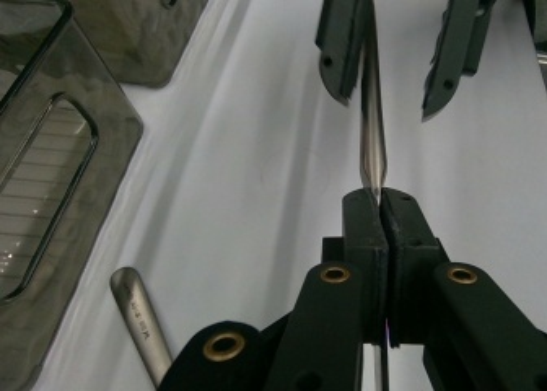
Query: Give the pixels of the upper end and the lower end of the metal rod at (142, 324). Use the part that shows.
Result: (119, 269) and (166, 381)
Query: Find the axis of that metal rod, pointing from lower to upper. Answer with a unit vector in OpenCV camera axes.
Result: (-0.48, -0.76, 0.43)
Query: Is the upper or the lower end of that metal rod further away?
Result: upper
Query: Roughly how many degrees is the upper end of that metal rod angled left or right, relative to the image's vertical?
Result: left by 23 degrees
